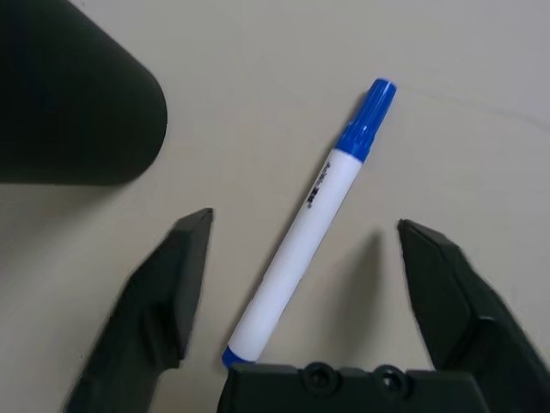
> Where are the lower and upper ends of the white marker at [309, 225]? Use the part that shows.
[231, 370] and [388, 80]
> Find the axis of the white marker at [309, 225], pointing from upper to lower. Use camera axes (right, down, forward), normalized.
[-0.46, 0.88, 0.12]
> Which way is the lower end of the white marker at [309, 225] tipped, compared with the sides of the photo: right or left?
Left
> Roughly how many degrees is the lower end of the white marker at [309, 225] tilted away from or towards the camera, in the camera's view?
Away by 9 degrees
